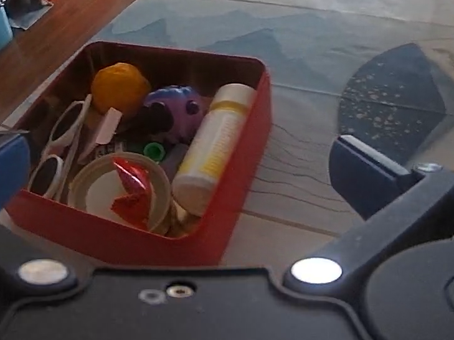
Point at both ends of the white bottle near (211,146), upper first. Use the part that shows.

(239,82) and (183,210)

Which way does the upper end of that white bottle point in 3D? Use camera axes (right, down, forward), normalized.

[0.30, -0.77, 0.56]

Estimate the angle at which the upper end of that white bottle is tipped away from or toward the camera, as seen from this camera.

Away by 37°

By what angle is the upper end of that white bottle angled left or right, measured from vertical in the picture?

Right by 24°

